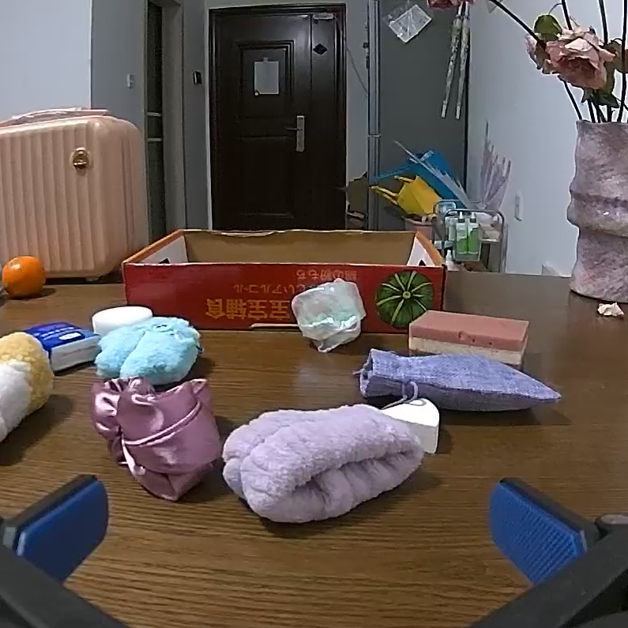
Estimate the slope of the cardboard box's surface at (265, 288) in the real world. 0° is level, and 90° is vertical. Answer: 88 degrees
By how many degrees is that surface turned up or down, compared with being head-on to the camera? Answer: 16 degrees down
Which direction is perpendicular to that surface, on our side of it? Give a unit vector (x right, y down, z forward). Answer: (-0.05, 0.32, -0.95)
